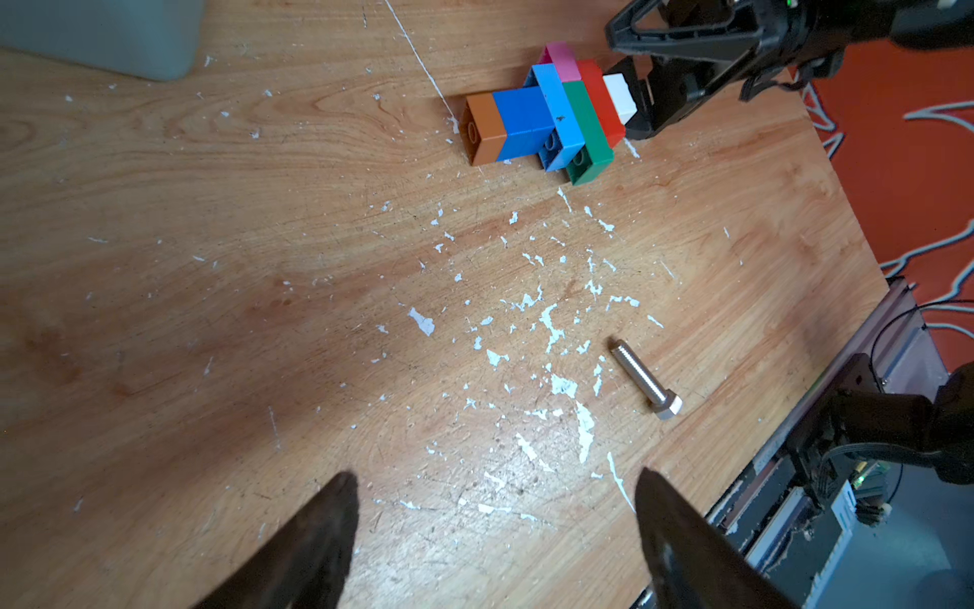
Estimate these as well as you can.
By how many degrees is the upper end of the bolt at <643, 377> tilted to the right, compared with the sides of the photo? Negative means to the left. -39
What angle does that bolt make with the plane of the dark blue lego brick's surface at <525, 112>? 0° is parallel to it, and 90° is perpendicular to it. 0 degrees.
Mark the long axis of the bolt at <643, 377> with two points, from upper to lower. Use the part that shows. <614, 343> and <674, 416>
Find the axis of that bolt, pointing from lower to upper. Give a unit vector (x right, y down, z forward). x=-0.66, y=-0.75, z=-0.02
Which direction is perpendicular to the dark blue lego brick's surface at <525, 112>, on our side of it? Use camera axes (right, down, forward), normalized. x=0.27, y=-0.20, z=-0.94
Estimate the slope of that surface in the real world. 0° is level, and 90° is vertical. 6 degrees.
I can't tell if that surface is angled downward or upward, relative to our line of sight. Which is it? Upward.
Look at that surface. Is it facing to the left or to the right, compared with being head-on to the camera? To the right.
